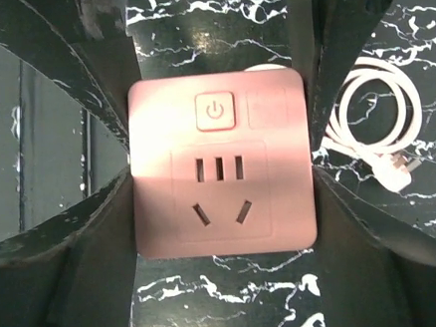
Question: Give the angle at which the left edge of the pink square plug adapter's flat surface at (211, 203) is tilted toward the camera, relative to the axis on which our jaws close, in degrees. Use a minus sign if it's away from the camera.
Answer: -4

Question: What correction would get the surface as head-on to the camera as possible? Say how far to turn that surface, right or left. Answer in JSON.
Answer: {"turn": "right", "degrees": 7}

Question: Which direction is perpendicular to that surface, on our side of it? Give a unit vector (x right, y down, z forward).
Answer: (-0.10, 0.02, -0.99)

